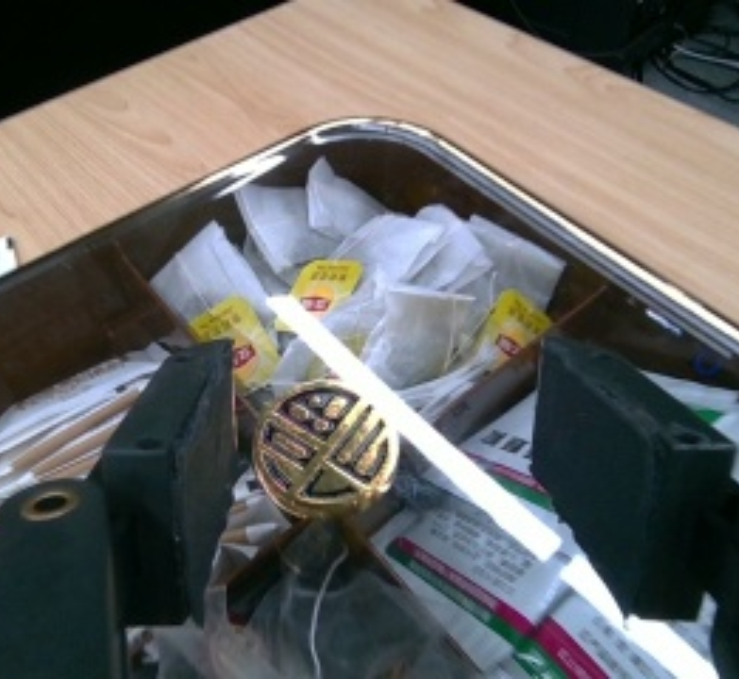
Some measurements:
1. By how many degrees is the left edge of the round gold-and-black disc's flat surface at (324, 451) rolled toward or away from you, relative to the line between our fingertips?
3 degrees away
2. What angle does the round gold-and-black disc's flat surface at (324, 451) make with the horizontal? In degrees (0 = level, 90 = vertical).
3 degrees
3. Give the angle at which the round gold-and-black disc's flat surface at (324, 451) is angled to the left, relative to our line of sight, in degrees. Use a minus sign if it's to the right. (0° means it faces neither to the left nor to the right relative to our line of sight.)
4
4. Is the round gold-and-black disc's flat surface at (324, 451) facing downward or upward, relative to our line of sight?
up
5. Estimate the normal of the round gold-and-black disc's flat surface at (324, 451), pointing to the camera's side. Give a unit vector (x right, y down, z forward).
(0.00, -0.57, -0.83)
